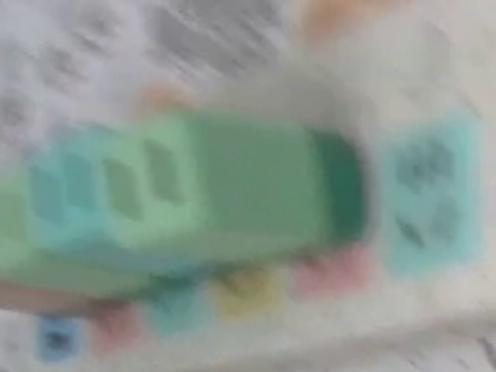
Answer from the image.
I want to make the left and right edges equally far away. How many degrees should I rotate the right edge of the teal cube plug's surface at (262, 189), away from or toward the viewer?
turn it toward the viewer by 33 degrees
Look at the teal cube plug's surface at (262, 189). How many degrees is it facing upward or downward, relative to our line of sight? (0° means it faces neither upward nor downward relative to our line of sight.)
up by 4 degrees
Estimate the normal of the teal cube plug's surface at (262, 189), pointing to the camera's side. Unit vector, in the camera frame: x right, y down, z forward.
[0.53, -0.06, -0.84]
